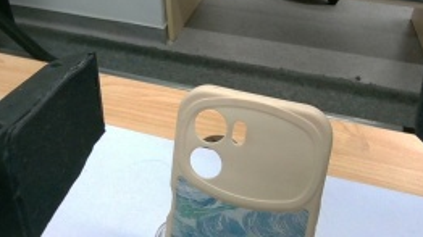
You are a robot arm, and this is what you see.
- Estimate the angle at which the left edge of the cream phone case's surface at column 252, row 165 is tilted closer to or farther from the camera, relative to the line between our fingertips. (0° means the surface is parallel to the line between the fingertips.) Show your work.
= Normal (right, down, forward): x=-0.28, y=0.33, z=-0.90
Line between the fingertips: x=1.00, y=0.01, z=-0.04
Result: Farther from the camera by 14°
